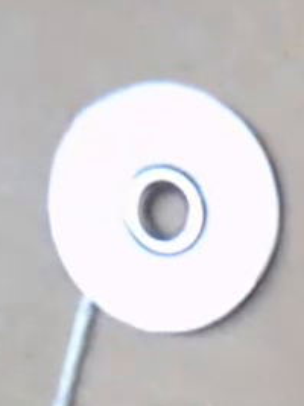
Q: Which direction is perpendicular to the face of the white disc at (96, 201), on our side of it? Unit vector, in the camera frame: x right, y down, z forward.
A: (-0.31, -0.11, -0.94)
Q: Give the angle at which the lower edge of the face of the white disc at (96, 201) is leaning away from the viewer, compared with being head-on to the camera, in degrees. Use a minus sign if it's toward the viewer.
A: -7
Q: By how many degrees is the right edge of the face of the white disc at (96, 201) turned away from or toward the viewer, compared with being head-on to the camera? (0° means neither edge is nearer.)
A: 21 degrees toward
